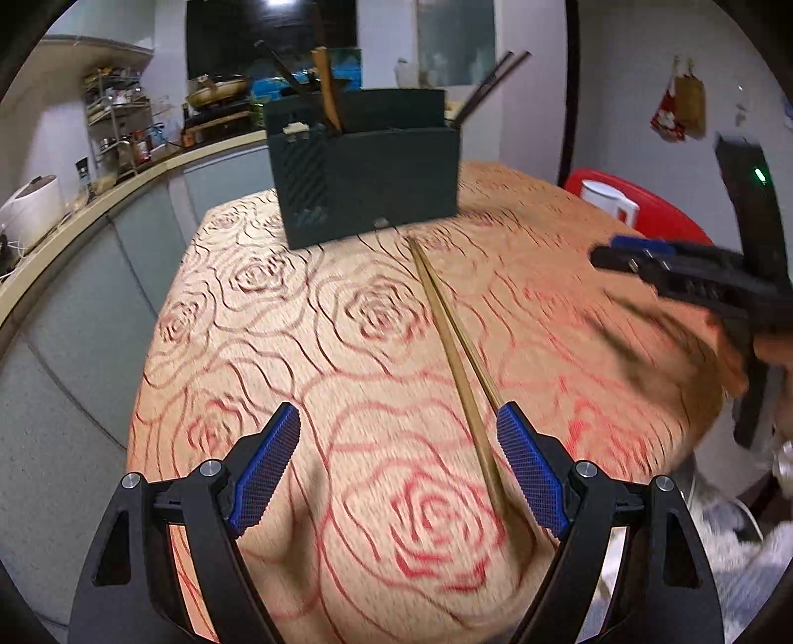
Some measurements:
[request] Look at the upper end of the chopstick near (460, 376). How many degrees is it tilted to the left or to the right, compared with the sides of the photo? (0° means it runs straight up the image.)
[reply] to the left by 19°
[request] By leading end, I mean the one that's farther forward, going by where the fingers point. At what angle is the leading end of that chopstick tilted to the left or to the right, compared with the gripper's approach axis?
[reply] to the left by 8°
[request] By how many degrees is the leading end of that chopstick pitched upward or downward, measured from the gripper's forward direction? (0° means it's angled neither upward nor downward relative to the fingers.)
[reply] upward by 27°
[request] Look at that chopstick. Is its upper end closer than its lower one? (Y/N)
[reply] N
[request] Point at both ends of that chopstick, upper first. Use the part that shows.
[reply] (409, 237) and (503, 516)
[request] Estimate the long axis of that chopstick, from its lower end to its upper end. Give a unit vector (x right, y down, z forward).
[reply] [-0.13, -0.66, 0.74]
